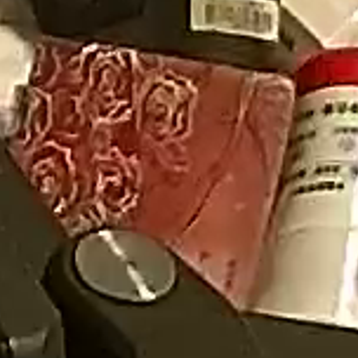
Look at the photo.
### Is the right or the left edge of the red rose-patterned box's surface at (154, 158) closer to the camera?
left

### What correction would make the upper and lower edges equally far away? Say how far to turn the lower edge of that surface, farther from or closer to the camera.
turn it farther from the camera by 6 degrees

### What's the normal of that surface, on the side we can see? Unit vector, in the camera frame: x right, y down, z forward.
x=0.18, y=-0.09, z=-0.98

